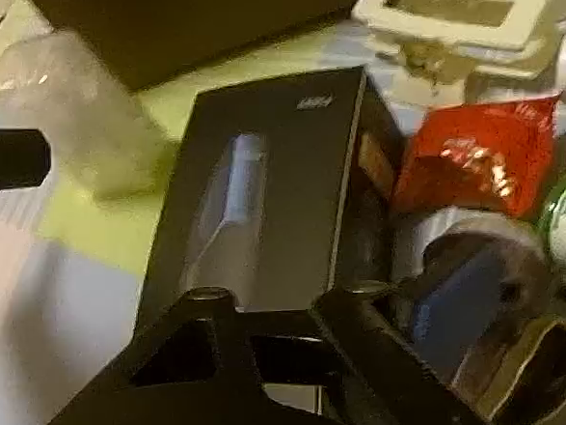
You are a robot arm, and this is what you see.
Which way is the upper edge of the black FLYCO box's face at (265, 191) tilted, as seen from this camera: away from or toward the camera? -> Away
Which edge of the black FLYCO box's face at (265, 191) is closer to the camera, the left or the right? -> Right
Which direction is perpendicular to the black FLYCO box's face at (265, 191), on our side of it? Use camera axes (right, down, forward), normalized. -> [-0.51, -0.44, -0.74]
